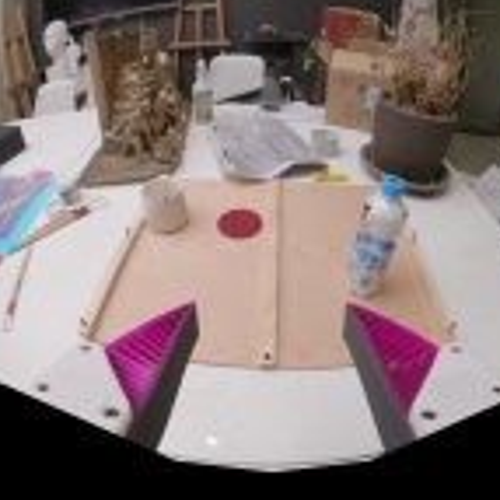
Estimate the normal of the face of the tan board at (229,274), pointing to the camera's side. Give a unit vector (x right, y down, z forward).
[-0.02, -0.71, -0.70]
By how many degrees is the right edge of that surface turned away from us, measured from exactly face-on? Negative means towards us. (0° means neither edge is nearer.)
-5
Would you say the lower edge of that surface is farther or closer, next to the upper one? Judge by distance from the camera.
Closer
